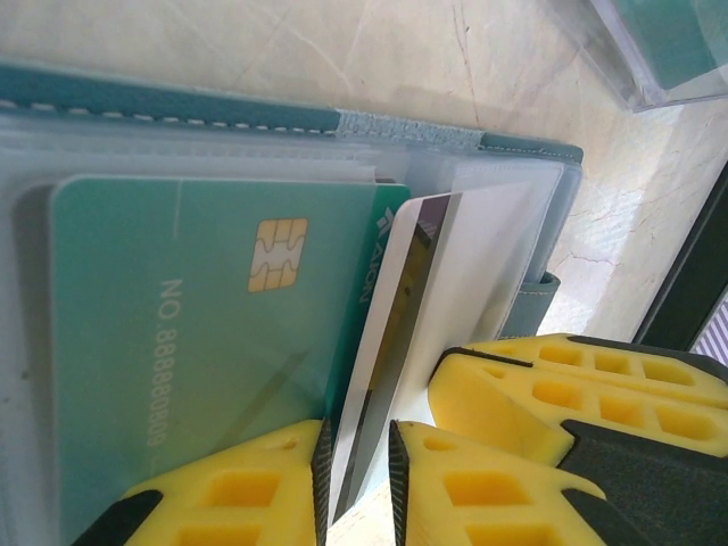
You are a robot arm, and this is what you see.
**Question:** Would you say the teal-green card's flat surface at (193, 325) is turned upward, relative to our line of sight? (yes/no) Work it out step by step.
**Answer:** Normal (right, down, forward): [0.65, 0.43, -0.63]
Result: No

